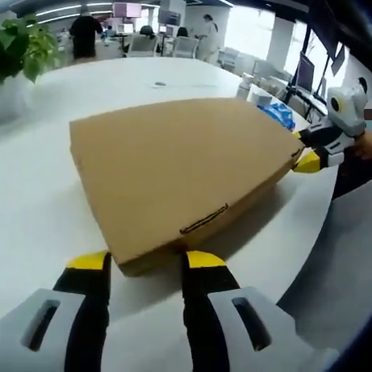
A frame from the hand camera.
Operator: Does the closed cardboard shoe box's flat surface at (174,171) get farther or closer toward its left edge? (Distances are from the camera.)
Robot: closer
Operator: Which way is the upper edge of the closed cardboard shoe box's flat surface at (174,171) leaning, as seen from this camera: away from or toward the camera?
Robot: away
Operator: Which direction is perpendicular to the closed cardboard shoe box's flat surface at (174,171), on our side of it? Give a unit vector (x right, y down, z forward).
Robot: [0.24, -0.60, -0.77]
